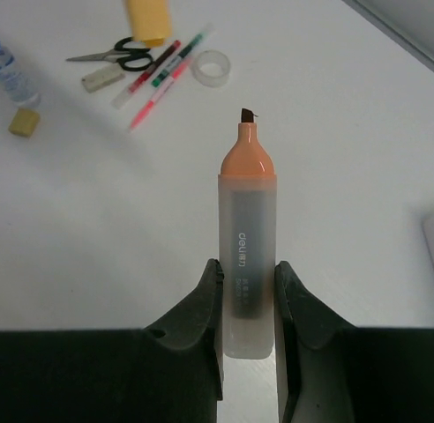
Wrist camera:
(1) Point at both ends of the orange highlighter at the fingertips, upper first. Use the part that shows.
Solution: <250, 109> and <245, 359>
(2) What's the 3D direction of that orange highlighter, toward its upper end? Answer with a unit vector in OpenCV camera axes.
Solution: [0.00, -0.98, -0.20]
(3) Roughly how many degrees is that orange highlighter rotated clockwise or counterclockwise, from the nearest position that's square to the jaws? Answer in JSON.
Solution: {"direction": "clockwise", "degrees": 2}
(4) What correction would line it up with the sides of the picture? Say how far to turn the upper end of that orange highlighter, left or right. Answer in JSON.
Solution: {"turn": "left", "degrees": 1}
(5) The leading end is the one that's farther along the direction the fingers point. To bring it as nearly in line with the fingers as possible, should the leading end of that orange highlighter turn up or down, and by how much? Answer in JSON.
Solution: {"turn": "down", "degrees": 54}
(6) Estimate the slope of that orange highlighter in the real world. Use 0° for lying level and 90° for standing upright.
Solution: 31°
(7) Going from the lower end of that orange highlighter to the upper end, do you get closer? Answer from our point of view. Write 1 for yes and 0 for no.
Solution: 1
